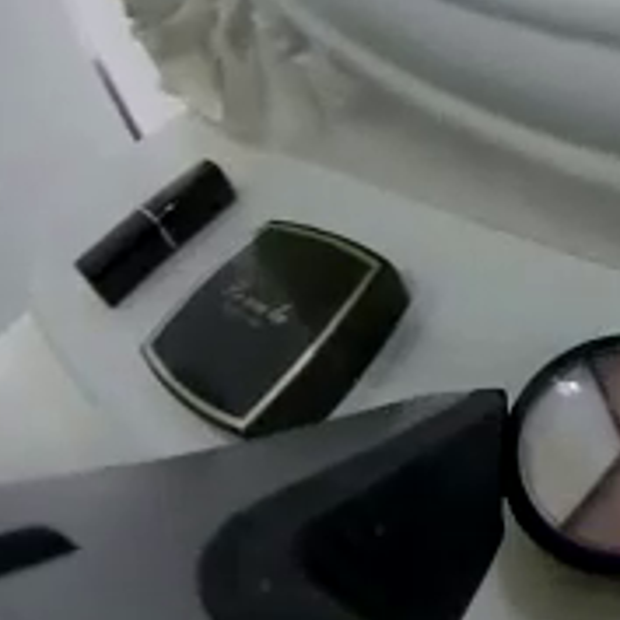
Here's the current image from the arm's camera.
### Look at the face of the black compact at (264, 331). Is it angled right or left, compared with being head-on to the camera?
left

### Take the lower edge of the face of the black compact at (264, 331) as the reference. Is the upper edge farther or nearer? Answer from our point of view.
farther

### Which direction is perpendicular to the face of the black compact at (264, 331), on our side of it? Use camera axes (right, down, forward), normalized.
x=-0.46, y=-0.59, z=-0.67

